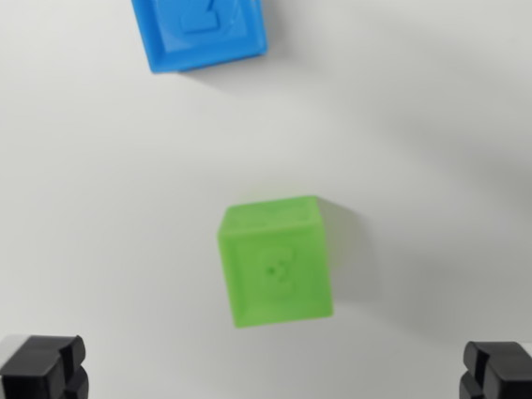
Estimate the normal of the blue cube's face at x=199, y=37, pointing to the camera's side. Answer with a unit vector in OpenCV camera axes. x=-0.03, y=0.29, z=-0.96
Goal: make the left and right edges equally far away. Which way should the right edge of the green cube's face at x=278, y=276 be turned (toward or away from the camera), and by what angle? turn it 1° away from the camera
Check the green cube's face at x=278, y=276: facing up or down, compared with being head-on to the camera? down
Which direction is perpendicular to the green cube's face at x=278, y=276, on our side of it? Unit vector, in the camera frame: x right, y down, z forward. x=-0.03, y=0.20, z=-0.98
